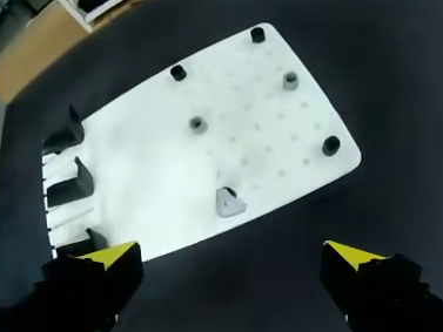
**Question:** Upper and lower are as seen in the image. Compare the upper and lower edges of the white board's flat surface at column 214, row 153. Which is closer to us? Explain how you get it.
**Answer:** Normal (right, down, forward): (-0.26, -0.26, -0.93)
Result: lower

